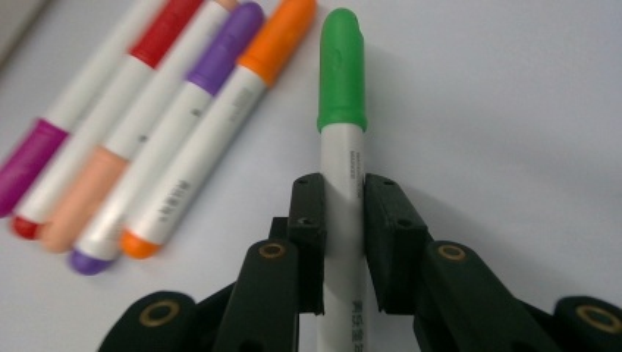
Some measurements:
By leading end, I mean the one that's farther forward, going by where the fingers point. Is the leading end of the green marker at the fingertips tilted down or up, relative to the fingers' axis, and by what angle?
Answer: 59 deg up
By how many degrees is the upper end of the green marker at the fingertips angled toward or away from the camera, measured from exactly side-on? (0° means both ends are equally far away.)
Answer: 16 deg away
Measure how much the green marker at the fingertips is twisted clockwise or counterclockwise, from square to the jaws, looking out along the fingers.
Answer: 0 deg
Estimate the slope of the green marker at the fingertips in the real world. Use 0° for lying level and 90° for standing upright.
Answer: 0 deg
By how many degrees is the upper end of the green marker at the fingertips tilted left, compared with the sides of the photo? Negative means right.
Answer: 1
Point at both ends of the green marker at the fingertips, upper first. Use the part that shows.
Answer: (340, 9) and (346, 350)
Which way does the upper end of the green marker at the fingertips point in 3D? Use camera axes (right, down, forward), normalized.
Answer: x=0.01, y=-0.98, z=0.22
